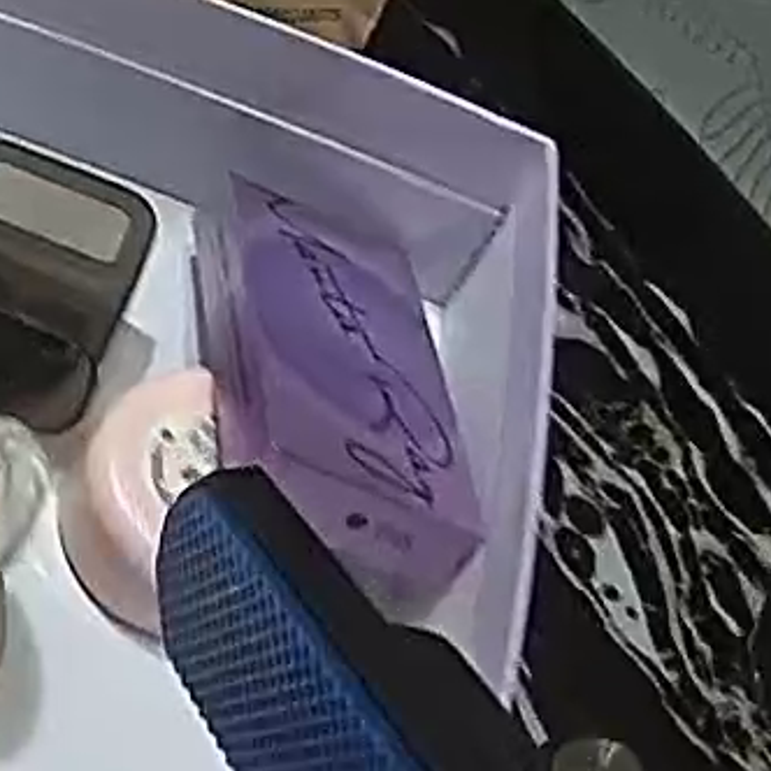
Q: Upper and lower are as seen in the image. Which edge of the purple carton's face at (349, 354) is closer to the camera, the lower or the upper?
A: the lower edge
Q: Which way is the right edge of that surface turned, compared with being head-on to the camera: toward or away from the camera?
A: away
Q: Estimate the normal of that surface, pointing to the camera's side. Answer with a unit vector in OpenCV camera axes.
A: (0.57, -0.68, -0.46)
